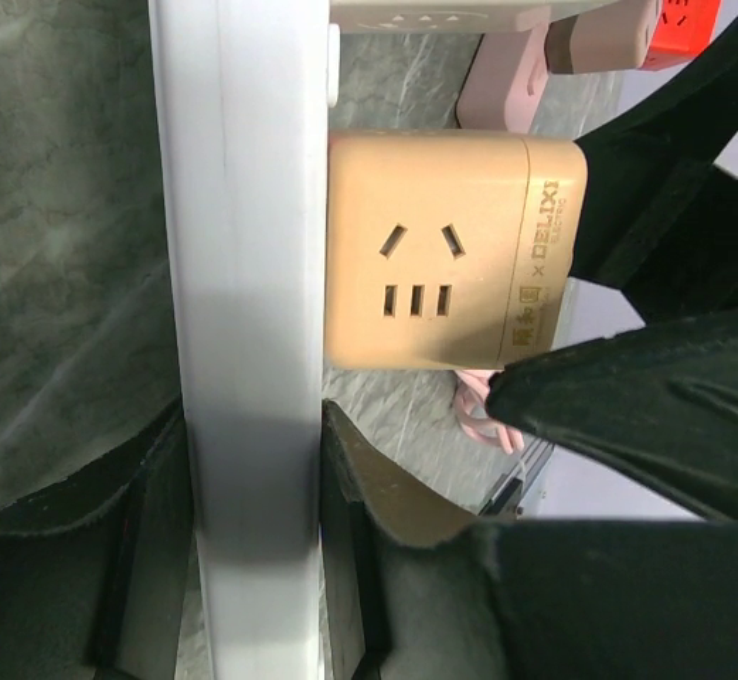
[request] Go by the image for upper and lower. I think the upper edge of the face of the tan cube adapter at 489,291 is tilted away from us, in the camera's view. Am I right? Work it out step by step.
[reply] Normal (right, down, forward): x=0.16, y=0.36, z=-0.92
Result: No
